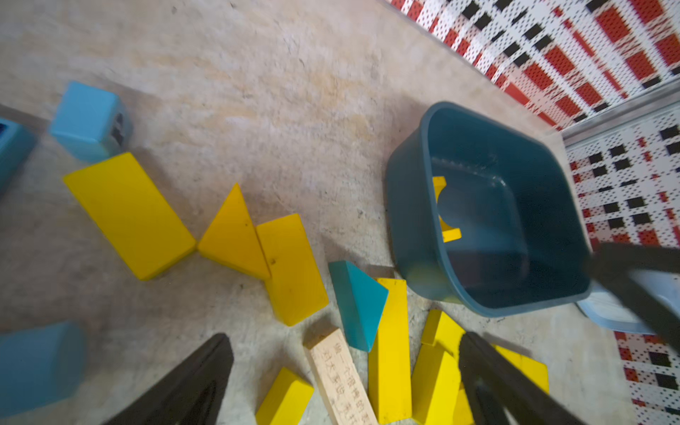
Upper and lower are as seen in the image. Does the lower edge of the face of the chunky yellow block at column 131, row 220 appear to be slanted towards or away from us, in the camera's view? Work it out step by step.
Normal (right, down, forward): [0.44, -0.27, -0.86]
Result: towards us
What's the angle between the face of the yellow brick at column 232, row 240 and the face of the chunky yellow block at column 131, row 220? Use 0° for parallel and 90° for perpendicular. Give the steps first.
Normal (right, down, forward): [0.45, -0.26, -0.86]
Other normal: [0.44, -0.27, -0.86]
Result: 1°
